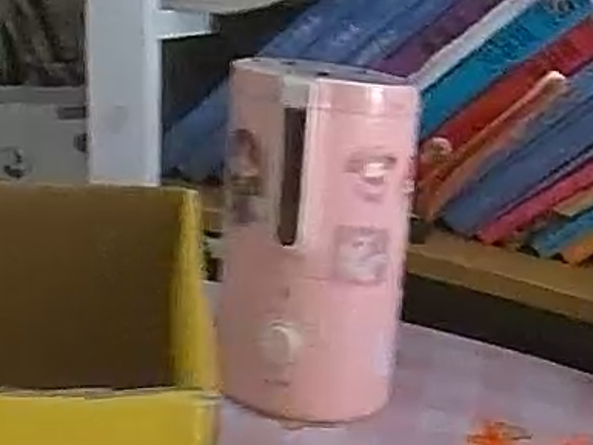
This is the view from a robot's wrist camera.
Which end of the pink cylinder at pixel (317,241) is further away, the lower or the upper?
Lower.
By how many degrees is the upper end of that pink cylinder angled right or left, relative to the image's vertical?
Right by 3°.
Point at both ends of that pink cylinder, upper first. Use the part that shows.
(322,63) and (306,422)
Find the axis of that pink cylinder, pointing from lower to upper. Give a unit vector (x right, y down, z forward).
[0.06, -0.97, -0.21]
